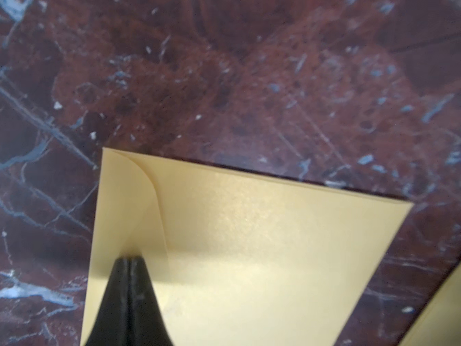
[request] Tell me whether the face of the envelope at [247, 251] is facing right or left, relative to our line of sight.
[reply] Right.
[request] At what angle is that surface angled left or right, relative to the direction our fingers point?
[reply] Left by 4 degrees.
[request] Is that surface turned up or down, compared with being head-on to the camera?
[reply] Down.
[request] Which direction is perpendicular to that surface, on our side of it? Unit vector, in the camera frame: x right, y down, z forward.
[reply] (0.31, 0.40, -0.86)
